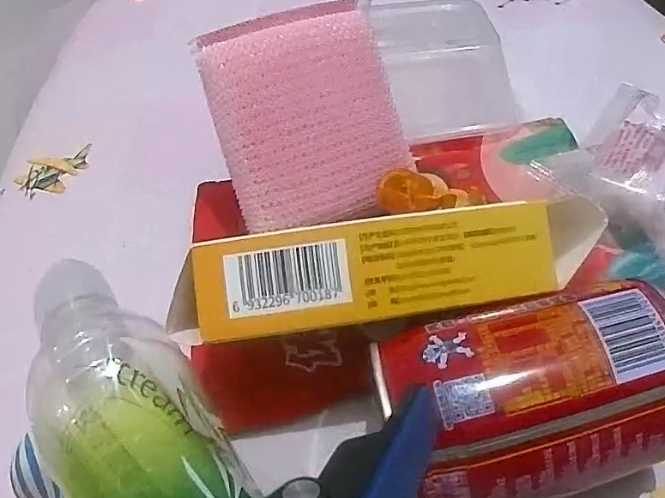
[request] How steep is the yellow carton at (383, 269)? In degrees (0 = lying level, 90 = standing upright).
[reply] 0°
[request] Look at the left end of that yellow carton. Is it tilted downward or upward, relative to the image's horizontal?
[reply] downward
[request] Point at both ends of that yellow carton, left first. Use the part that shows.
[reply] (163, 307) and (607, 233)
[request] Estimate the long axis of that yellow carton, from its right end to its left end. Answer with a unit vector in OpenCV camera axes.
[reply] (-0.98, 0.15, 0.09)
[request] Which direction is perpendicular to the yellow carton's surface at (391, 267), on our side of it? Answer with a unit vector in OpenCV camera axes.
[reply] (-0.12, -0.23, -0.97)
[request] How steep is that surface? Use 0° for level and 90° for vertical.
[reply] 27°
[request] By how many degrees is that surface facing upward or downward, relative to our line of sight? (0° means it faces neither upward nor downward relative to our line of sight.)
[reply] upward by 11°
